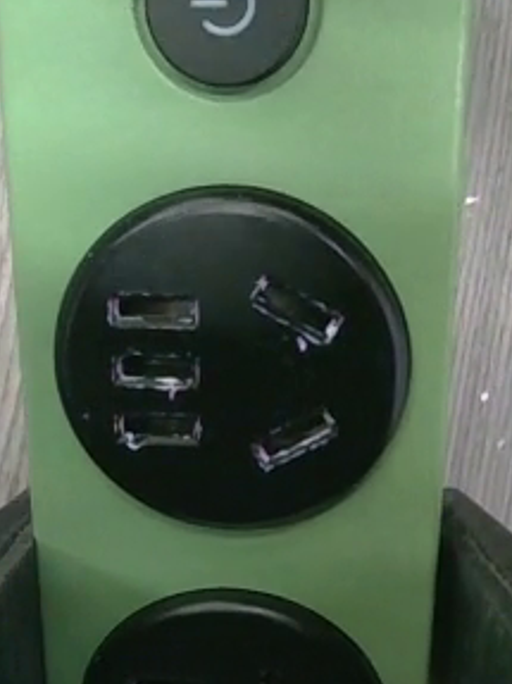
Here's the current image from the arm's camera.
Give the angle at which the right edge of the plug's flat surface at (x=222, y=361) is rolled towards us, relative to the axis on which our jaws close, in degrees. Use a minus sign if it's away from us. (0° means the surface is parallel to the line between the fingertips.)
3
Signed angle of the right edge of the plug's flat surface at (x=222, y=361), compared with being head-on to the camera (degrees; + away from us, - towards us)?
-5
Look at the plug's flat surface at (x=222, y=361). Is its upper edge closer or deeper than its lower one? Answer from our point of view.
closer
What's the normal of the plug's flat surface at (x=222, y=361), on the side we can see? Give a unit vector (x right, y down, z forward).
(-0.05, 0.28, -0.96)
